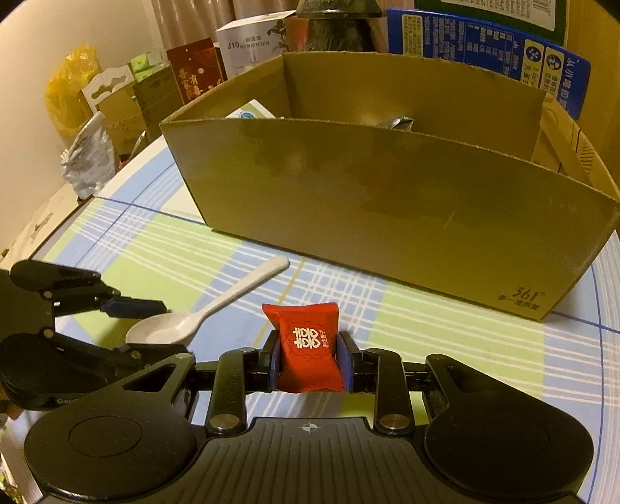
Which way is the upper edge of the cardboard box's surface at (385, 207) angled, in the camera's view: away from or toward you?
toward me

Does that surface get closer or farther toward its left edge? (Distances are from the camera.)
farther

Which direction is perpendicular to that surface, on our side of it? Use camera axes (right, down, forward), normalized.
[-0.42, 0.73, -0.55]

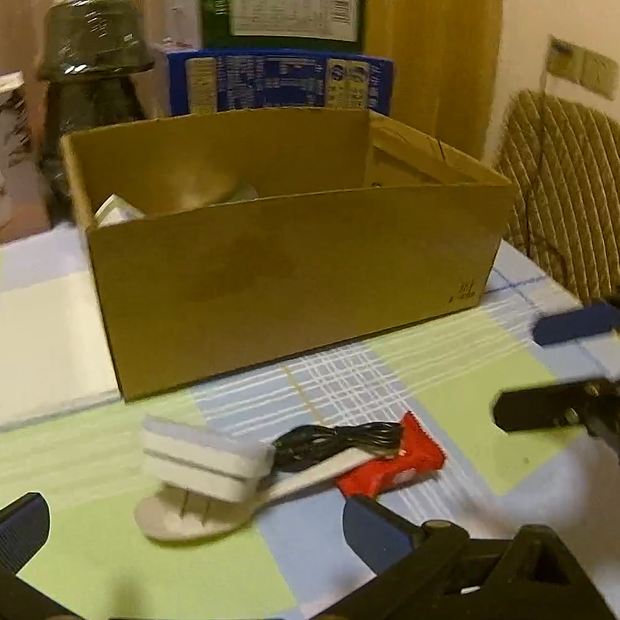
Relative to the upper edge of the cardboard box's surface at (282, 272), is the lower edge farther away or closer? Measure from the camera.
farther away

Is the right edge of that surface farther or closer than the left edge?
farther

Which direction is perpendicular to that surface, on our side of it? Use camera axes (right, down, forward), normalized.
[0.47, 0.59, -0.65]

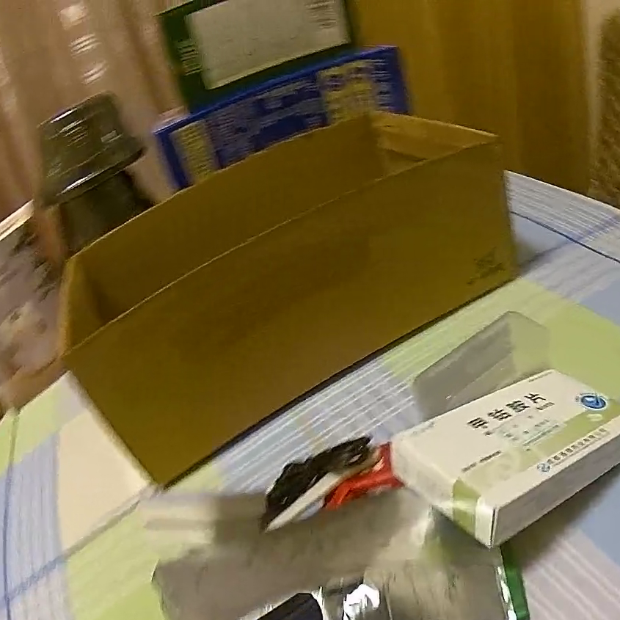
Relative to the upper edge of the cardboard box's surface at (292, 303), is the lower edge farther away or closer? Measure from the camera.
farther away

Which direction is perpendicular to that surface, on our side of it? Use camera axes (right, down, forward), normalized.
[0.37, 0.37, -0.85]

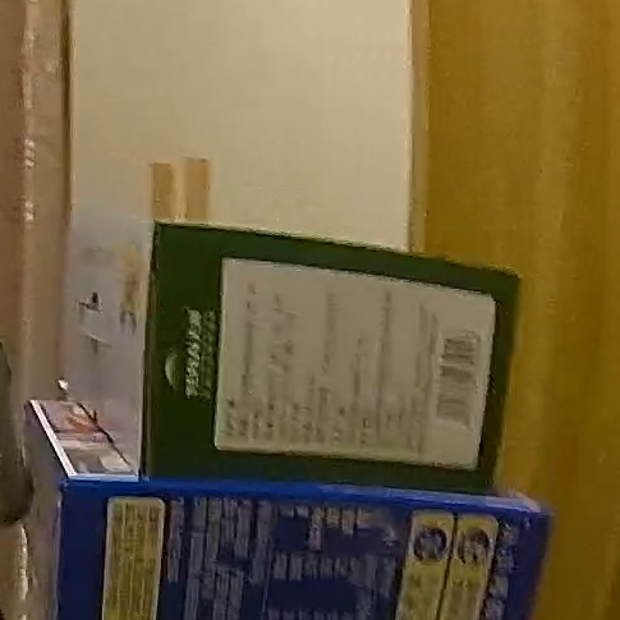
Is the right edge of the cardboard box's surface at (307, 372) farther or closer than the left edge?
farther

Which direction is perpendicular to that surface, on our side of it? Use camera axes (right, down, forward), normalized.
[0.38, 0.08, -0.92]

